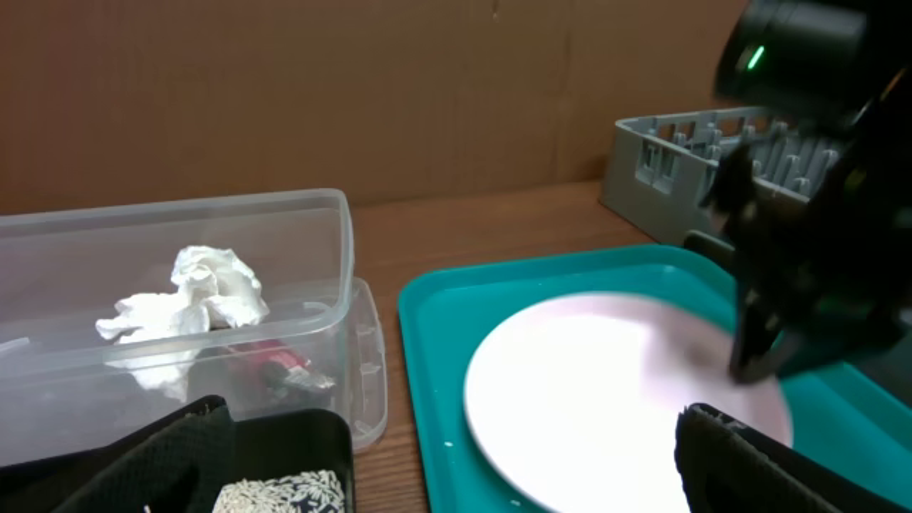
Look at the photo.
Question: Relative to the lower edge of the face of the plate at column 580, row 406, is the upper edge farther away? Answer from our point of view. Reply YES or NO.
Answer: YES

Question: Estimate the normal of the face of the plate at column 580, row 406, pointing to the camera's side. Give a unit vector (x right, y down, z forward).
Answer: (-0.04, -0.86, -0.51)

